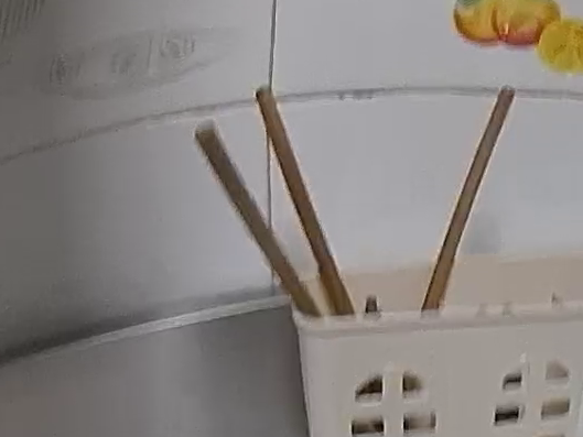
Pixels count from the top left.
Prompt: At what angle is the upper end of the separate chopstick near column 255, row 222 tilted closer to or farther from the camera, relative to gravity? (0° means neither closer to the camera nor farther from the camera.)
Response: 19 deg closer.

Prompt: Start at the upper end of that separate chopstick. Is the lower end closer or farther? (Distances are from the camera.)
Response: Farther.

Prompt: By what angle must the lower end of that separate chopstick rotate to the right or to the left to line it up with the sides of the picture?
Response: Turn it 31 deg left.

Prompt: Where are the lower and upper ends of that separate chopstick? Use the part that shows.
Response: column 314, row 319 and column 199, row 125

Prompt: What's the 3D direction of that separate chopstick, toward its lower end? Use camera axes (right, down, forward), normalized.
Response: (0.43, 0.75, 0.51)

